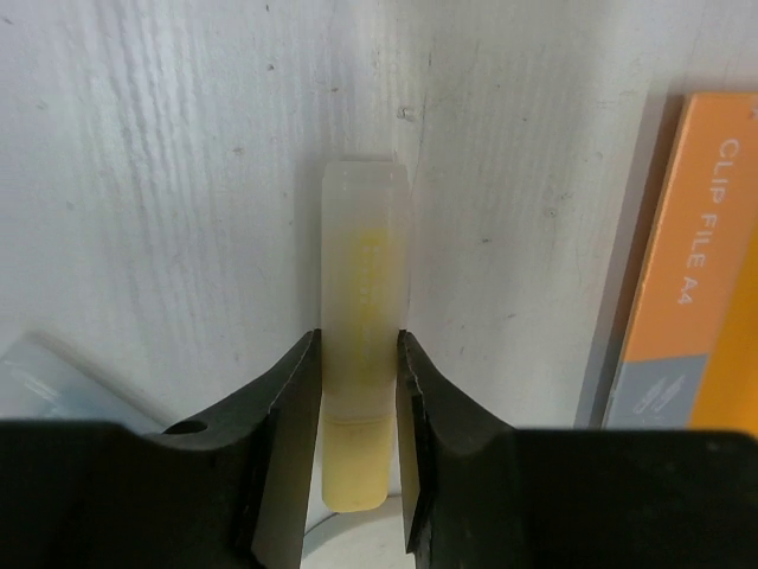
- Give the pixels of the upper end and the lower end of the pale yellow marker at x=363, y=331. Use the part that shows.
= x=366, y=160 and x=360, y=511
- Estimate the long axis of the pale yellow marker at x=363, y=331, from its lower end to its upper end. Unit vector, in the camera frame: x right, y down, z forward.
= (0.02, -0.97, -0.26)
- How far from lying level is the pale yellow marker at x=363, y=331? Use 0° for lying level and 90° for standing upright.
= 7°
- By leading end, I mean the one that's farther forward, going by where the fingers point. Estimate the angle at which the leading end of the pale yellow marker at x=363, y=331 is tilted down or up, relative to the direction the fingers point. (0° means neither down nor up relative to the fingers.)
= 55° up
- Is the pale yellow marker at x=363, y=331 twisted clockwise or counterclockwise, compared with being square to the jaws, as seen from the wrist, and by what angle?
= 1° clockwise
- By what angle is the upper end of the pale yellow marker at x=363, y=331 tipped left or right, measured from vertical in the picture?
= 1° right
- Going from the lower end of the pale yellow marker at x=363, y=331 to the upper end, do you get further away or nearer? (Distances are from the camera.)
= Nearer
